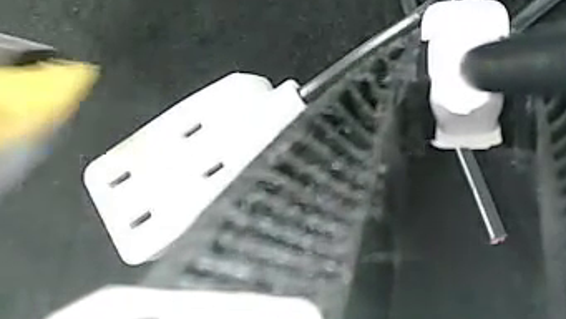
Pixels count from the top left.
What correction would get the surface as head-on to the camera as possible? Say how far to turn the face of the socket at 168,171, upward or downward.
Turn it 3 degrees downward.
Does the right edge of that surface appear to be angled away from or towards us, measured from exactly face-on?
Towards us.
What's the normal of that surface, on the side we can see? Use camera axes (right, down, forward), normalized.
x=-0.47, y=-0.04, z=-0.88
